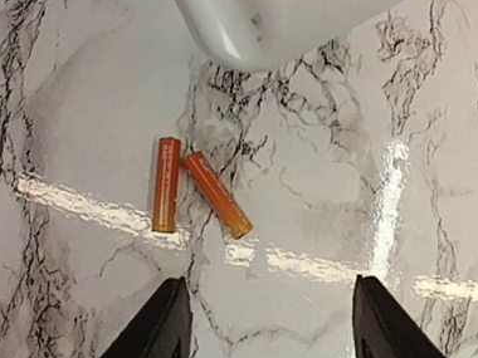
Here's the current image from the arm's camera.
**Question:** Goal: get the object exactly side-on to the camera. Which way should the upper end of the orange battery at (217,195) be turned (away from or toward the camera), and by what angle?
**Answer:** Turn it toward the camera by 4°

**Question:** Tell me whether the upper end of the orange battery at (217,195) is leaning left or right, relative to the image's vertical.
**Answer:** Left

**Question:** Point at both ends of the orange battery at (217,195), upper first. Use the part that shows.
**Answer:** (190,155) and (245,235)

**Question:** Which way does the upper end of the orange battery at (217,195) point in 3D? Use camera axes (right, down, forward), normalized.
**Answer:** (-0.56, -0.82, 0.07)

